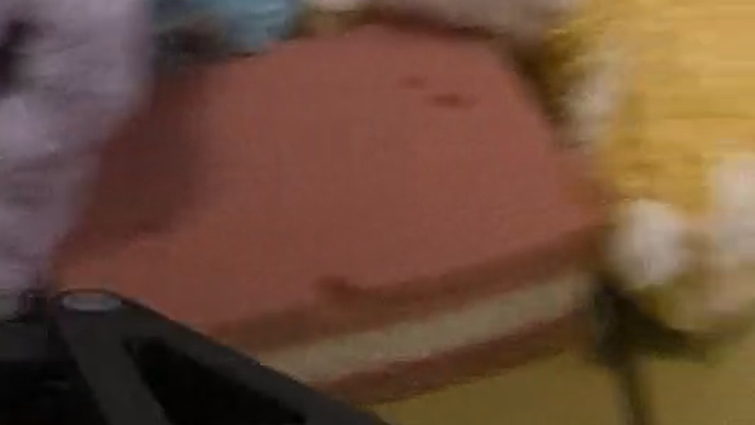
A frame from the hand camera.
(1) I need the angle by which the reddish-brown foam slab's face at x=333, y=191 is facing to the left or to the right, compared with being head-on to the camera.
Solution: right by 6°
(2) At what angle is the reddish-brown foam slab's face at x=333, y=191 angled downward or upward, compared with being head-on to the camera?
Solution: up by 43°
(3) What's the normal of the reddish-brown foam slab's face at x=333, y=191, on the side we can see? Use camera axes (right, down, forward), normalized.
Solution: (0.11, -0.67, -0.74)
